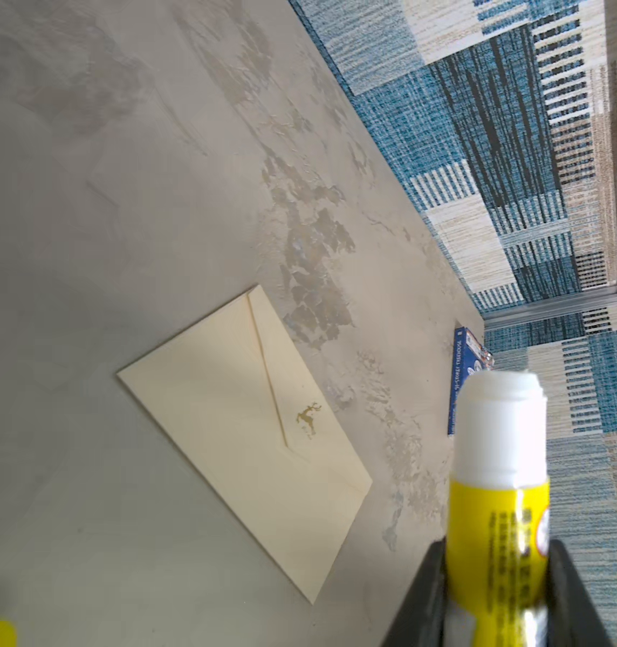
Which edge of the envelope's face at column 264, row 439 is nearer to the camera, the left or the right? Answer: left
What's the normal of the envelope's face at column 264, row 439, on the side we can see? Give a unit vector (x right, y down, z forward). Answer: x=0.73, y=-0.17, z=-0.66
